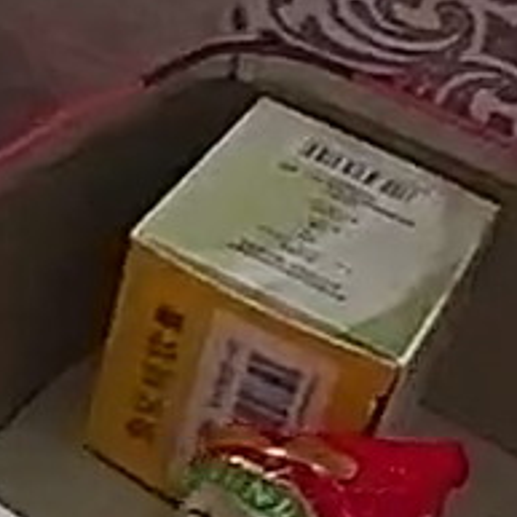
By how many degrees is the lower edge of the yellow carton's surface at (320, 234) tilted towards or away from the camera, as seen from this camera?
53 degrees towards the camera.

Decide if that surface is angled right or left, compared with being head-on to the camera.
Right.

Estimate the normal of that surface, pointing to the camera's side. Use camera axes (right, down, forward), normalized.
[0.25, -0.76, -0.60]

